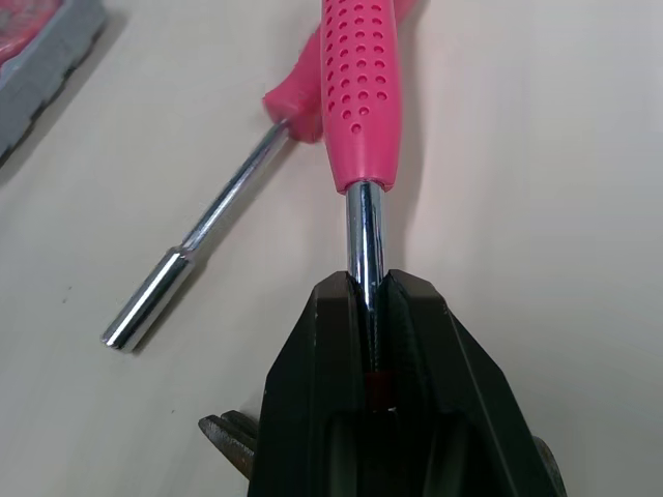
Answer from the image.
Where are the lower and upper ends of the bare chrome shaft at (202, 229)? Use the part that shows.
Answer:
(111, 347) and (286, 122)
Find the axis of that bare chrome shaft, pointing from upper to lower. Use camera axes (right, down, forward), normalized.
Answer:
(-0.52, 0.80, -0.30)
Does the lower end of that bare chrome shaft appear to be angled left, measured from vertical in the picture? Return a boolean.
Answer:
true
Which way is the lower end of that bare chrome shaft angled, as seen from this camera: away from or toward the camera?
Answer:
toward
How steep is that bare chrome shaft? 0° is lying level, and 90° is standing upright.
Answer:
0 degrees
